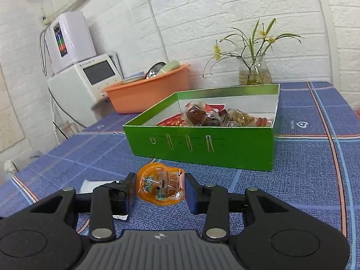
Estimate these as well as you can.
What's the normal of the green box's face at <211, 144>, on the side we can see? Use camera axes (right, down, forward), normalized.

[-0.50, 0.50, -0.71]

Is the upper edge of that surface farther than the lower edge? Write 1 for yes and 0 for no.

0

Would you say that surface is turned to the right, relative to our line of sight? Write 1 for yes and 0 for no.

0

